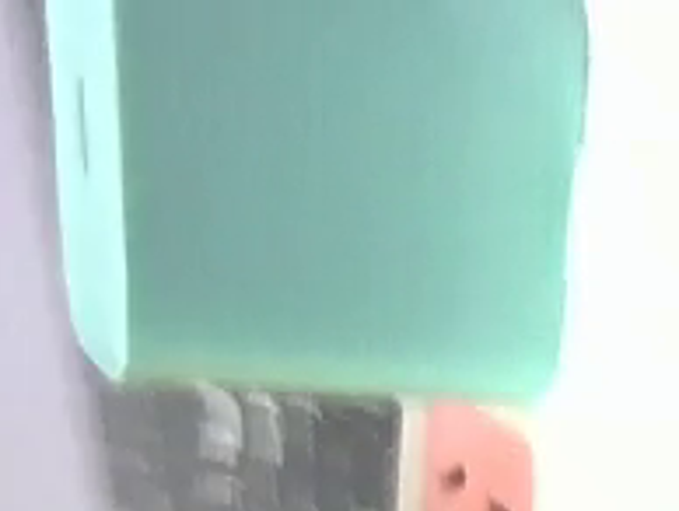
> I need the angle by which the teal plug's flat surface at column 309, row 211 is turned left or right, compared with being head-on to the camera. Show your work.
Normal (right, down, forward): (0.27, 0.12, -0.96)
Result: right by 15 degrees
